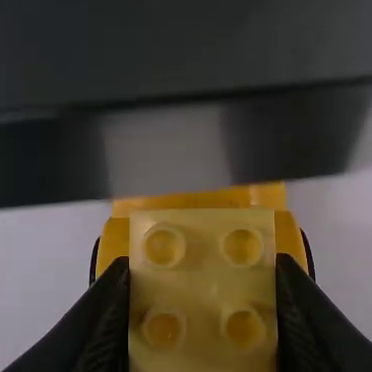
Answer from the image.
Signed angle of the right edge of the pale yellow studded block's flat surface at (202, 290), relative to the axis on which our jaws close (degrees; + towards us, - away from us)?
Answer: -2
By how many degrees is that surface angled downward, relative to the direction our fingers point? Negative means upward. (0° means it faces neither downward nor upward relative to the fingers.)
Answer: -39
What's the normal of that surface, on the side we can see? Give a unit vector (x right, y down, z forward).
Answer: (-0.02, -0.10, -0.99)
